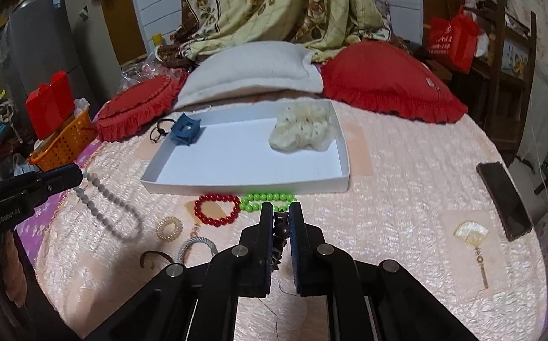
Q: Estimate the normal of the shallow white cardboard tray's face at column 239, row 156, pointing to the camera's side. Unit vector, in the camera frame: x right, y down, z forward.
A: [-0.15, -0.69, -0.71]
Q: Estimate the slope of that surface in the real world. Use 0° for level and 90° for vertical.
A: 0 deg
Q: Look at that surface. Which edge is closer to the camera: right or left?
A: Right
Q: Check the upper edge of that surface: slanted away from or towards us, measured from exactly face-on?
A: Away
